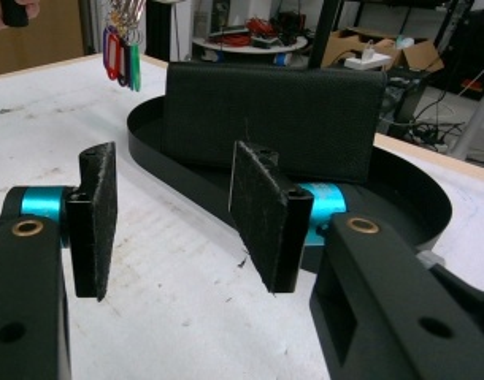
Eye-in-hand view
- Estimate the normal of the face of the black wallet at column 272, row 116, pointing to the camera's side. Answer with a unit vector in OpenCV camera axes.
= [0.00, 0.18, -0.98]
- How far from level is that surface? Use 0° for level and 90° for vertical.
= 66°
